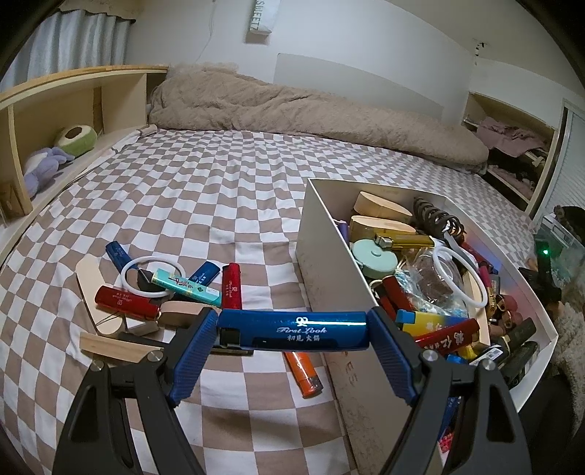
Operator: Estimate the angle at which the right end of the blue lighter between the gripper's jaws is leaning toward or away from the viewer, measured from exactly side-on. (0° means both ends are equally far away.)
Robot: Toward the viewer by 4 degrees.
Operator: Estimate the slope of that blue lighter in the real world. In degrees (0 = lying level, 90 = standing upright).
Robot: 14 degrees.
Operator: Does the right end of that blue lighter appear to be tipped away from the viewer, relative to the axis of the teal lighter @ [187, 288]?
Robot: No.
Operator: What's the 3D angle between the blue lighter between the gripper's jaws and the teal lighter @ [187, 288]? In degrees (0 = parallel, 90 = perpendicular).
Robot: 36 degrees.
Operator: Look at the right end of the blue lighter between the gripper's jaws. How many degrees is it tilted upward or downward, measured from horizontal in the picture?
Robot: Downward by 2 degrees.
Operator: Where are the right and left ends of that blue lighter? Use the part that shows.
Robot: [369, 331] and [217, 327]
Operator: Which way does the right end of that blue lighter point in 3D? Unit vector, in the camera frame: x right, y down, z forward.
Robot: (1.00, 0.00, -0.07)
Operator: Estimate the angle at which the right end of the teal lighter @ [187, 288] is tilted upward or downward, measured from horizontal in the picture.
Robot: Downward by 22 degrees.
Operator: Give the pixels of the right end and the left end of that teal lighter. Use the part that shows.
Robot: [221, 301] and [153, 273]
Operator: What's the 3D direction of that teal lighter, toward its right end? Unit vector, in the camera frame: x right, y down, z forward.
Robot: (0.84, 0.41, 0.35)
